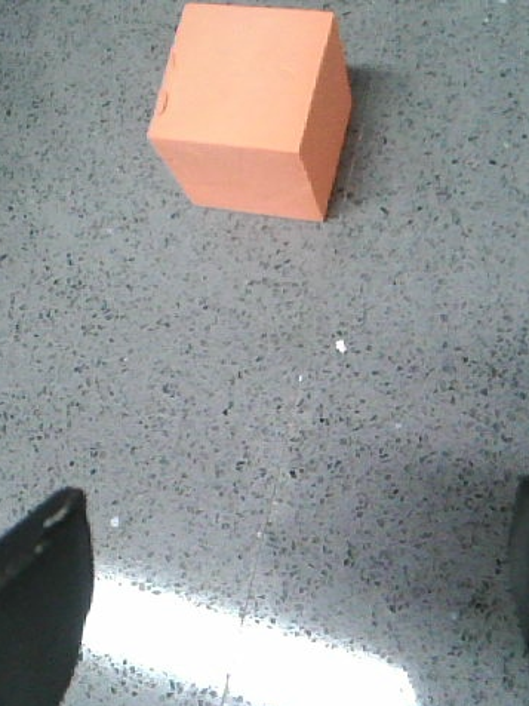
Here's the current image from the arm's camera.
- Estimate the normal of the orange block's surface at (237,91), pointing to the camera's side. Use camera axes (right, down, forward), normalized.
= [-0.23, -0.22, -0.95]
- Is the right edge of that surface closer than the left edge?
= Yes.
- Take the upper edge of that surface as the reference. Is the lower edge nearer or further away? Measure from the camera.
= Nearer.
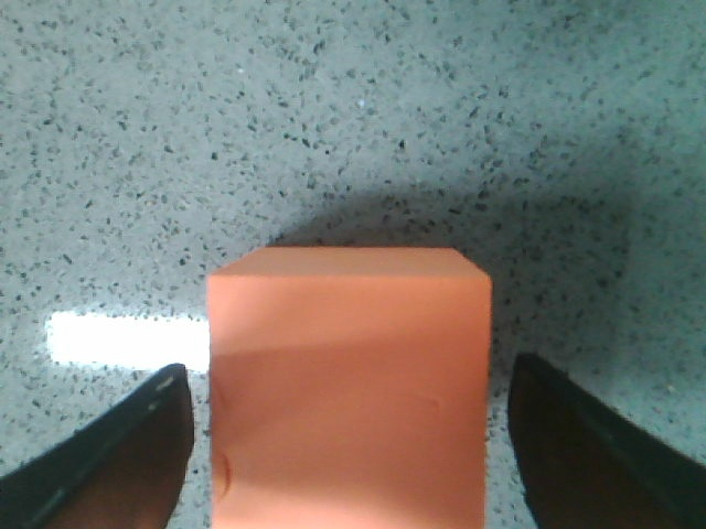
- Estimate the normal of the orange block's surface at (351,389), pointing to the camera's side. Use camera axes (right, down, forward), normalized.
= [-0.04, 0.10, -0.99]
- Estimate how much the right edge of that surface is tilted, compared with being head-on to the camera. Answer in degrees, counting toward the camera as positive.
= 3
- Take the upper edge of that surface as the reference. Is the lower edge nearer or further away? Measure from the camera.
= Further away.
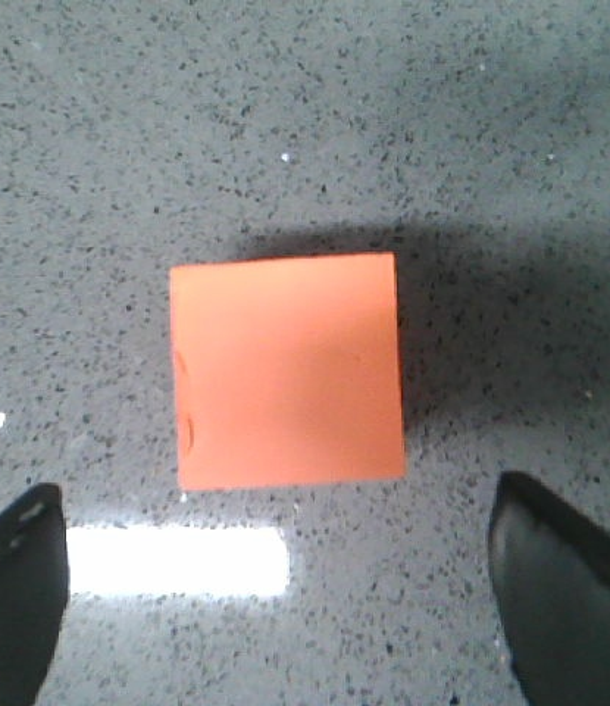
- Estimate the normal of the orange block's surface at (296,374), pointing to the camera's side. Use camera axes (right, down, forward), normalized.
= [-0.02, -0.03, -1.00]
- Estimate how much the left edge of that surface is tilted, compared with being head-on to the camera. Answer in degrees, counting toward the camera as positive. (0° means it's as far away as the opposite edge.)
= -2
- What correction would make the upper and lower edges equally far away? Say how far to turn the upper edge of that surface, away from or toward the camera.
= 0 degrees.
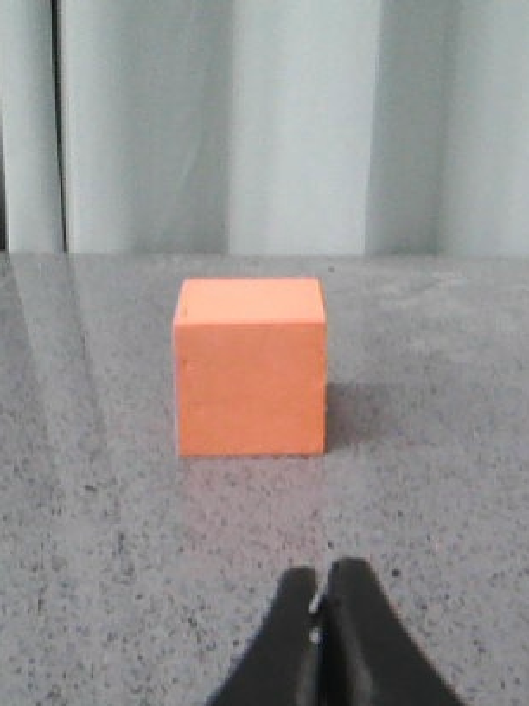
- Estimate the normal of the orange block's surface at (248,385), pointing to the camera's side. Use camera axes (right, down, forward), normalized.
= [0.02, 0.36, -0.93]
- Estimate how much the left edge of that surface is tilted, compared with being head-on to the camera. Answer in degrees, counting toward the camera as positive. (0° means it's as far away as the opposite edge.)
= 0
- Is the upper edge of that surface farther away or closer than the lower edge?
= Closer.
